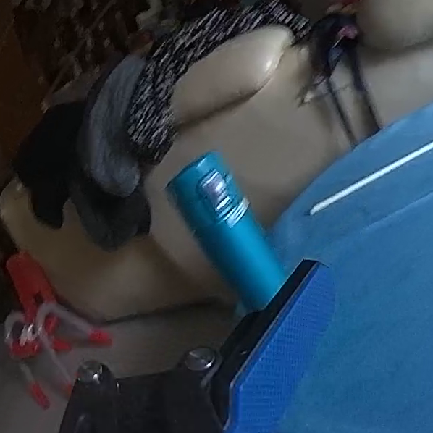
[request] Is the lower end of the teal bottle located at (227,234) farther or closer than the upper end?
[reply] farther
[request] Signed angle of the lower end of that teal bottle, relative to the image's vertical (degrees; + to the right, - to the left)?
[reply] 31
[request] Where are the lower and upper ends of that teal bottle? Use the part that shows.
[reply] (272,302) and (189,163)
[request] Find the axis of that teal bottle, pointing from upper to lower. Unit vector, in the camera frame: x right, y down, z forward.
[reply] (0.47, 0.78, 0.41)
